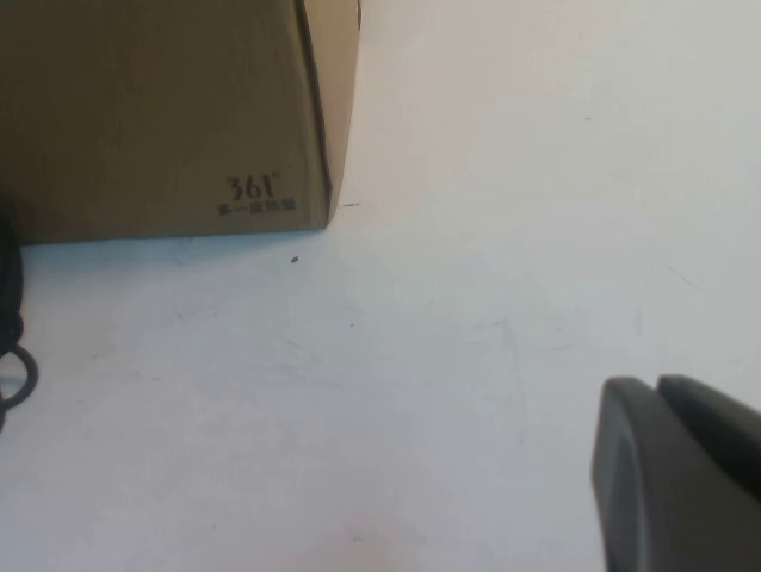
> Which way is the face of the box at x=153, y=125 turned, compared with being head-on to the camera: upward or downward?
down
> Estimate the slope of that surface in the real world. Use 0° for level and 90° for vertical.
83°
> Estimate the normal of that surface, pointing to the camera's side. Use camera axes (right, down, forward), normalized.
[-0.02, 0.77, -0.64]
